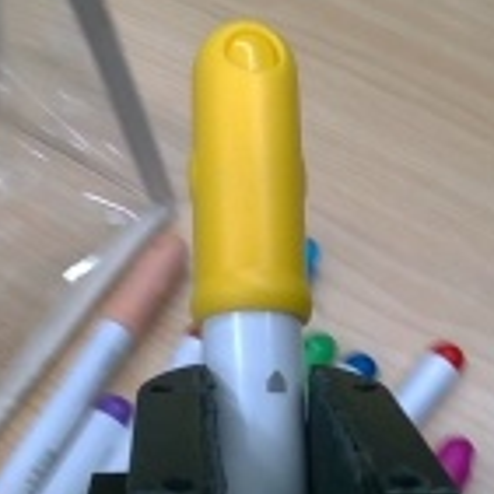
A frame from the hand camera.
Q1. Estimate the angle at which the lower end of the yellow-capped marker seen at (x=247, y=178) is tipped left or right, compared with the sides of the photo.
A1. 3 deg right.

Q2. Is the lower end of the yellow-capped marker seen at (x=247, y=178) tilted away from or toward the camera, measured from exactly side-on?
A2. Toward the camera.

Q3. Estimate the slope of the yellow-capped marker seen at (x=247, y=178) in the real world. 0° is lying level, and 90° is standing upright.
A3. 11 deg.

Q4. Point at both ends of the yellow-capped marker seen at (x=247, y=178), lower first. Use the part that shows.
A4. (x=255, y=322) and (x=240, y=22)

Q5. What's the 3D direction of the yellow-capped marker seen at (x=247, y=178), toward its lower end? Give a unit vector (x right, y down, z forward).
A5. [0.05, 0.93, -0.37]

